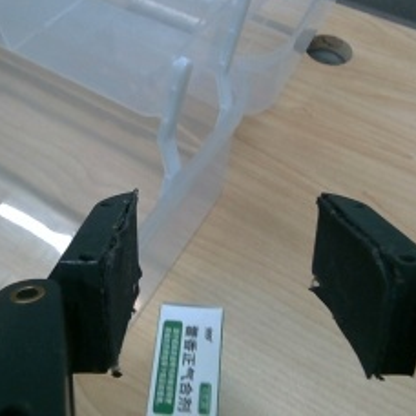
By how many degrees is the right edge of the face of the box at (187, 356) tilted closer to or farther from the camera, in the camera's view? 3 degrees closer
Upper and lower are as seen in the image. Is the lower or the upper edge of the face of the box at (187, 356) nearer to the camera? lower
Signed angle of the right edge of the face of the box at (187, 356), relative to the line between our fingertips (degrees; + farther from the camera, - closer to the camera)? -2
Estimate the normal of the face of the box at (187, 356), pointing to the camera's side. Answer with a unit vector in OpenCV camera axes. [0.00, -0.52, -0.85]
